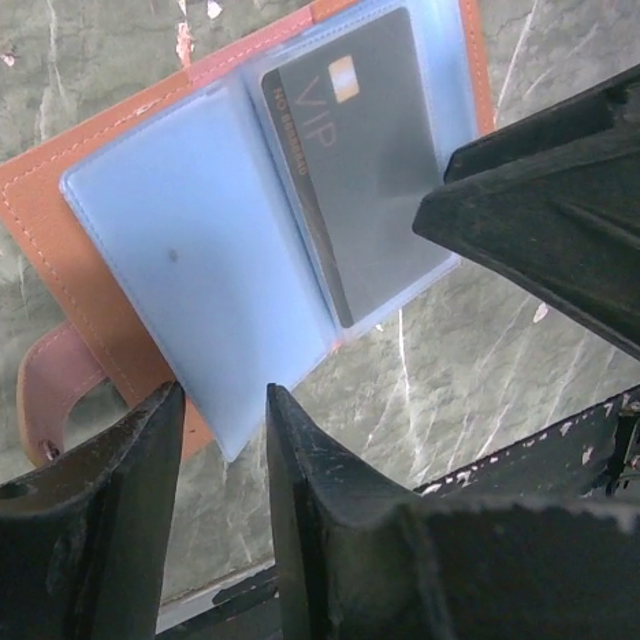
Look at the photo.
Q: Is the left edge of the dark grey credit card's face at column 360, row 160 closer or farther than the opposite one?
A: closer
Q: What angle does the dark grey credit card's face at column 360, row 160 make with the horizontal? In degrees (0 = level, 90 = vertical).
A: 1 deg
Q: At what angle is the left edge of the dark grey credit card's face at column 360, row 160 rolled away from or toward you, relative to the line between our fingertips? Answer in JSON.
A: {"direction": "toward", "degrees": 29}
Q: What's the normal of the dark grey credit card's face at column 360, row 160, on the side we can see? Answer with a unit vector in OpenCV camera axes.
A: (0.58, 0.29, -0.76)
